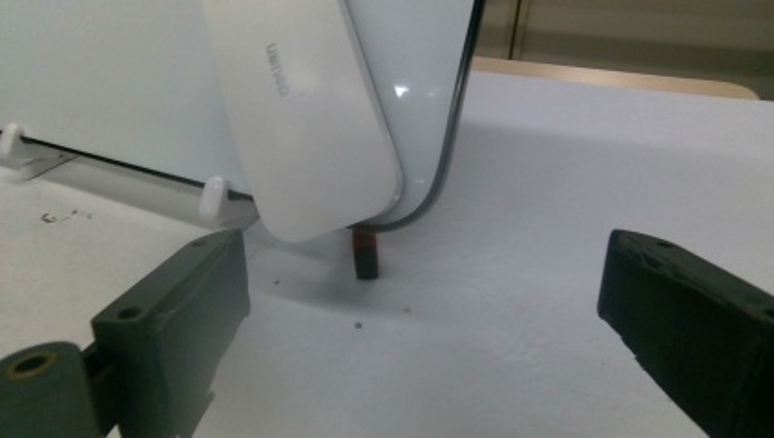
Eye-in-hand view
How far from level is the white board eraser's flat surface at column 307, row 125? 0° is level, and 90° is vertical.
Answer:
51°.
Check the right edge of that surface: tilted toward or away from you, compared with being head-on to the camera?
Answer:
Toward.
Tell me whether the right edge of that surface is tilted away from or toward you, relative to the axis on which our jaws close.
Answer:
Toward.
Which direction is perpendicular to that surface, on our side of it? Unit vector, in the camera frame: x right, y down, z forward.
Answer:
x=-0.24, y=0.02, z=-0.97
